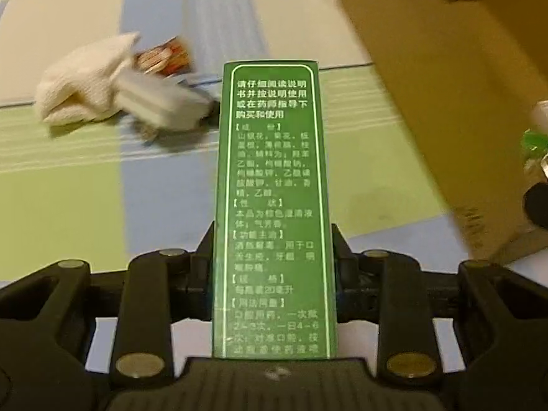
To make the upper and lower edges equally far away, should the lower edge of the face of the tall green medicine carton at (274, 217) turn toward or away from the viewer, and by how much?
Turn it 20 degrees away from the viewer.
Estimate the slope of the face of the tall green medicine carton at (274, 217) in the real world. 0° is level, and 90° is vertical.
10 degrees.
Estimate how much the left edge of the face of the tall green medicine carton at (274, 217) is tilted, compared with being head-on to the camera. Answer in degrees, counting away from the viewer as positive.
-1
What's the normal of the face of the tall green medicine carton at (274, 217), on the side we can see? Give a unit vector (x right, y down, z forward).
(0.02, -0.36, -0.93)
